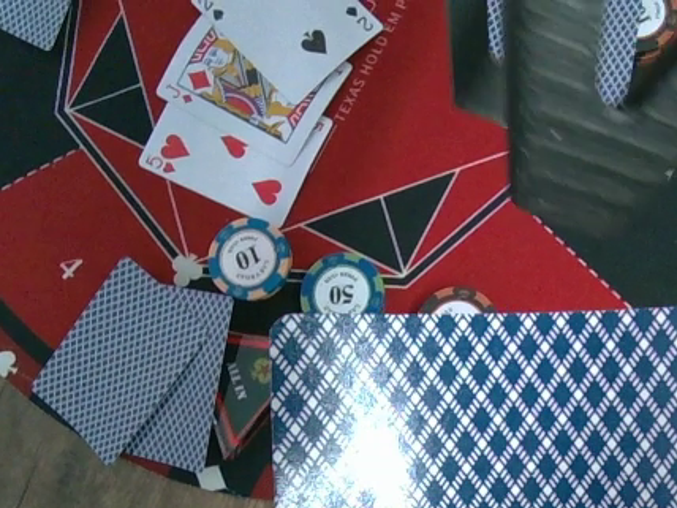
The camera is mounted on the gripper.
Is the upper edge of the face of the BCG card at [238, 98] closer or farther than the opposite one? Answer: farther
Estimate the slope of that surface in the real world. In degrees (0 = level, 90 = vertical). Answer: 1 degree
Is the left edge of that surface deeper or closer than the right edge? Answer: deeper
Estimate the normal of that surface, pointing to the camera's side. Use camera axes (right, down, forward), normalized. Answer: x=-0.32, y=-0.25, z=-0.91
